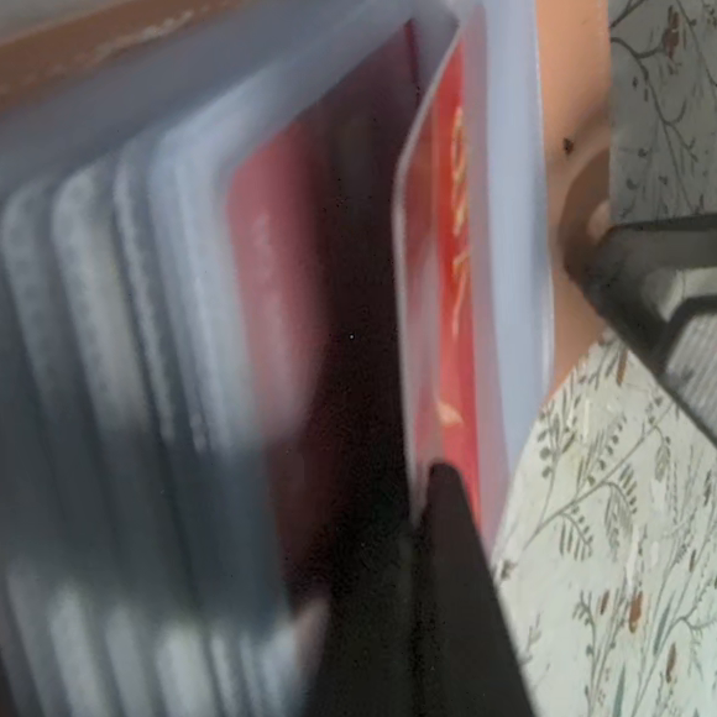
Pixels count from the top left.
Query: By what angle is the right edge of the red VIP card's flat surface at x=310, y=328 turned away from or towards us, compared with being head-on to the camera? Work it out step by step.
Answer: Normal (right, down, forward): x=0.89, y=0.08, z=-0.44
Result: 60 degrees away from us
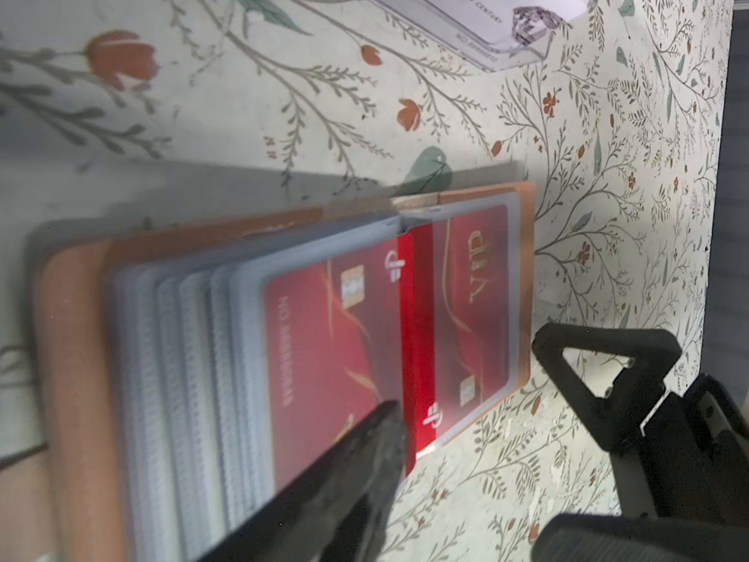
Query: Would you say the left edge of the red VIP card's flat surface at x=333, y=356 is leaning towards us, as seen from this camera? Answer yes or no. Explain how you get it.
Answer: Normal (right, down, forward): x=0.72, y=0.16, z=-0.68
Result: yes
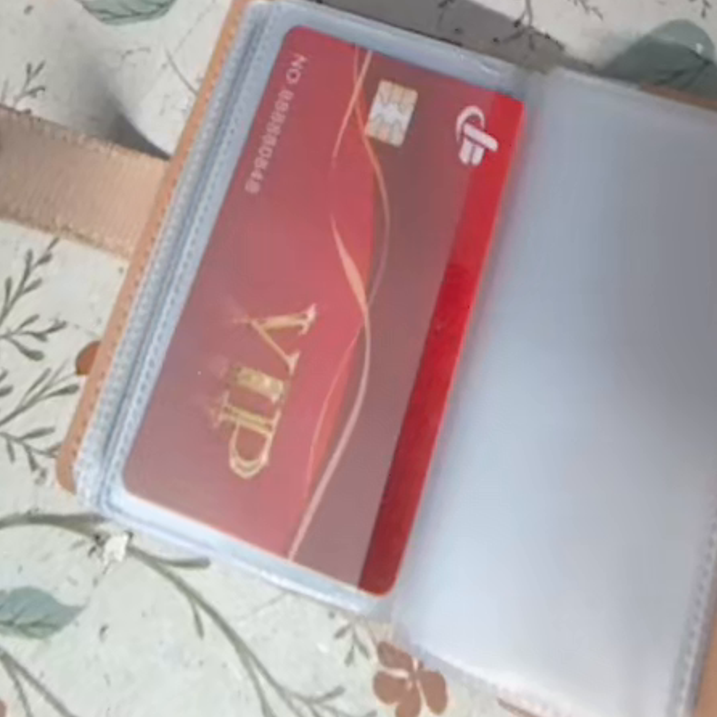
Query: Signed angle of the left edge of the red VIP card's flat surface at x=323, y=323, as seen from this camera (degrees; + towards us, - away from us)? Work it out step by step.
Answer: Normal (right, down, forward): x=-0.17, y=0.01, z=-0.99
Result: -11
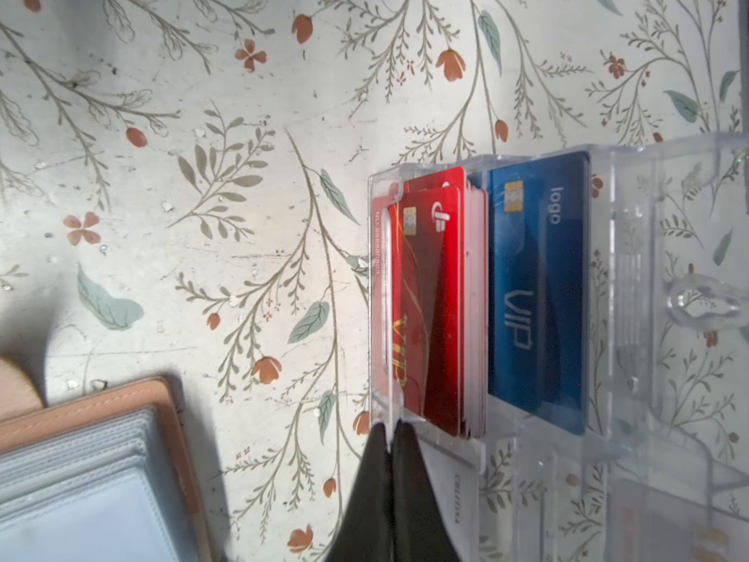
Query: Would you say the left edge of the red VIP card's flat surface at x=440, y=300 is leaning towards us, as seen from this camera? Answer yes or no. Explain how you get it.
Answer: Normal (right, down, forward): x=-0.78, y=0.07, z=-0.62
Result: no
